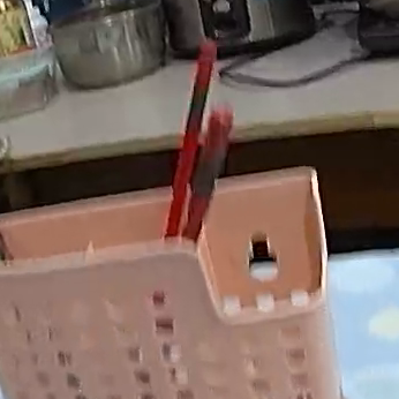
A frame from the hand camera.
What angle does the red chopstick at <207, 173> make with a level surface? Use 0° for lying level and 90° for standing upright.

59 deg

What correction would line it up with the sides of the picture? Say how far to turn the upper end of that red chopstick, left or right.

turn it 15 deg left

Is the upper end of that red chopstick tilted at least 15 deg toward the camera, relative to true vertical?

yes

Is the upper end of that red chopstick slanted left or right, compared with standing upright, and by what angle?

23 deg right

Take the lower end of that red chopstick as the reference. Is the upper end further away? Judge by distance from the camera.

no

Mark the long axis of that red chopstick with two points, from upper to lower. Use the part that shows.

<225, 107> and <189, 240>

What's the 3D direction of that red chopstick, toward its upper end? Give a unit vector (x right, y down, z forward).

x=0.19, y=-0.72, z=-0.67

